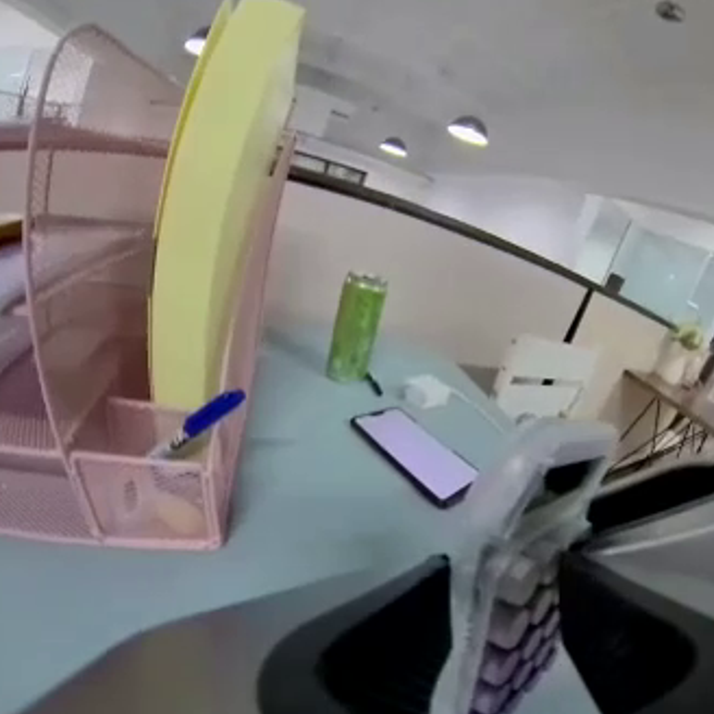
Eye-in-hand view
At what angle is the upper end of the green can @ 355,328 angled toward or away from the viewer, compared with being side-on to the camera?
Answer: Toward by 21 degrees
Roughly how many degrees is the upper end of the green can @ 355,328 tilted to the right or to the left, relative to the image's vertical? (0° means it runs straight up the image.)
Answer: Right by 14 degrees
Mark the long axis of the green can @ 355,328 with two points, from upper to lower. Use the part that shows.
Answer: 370,273 and 343,382
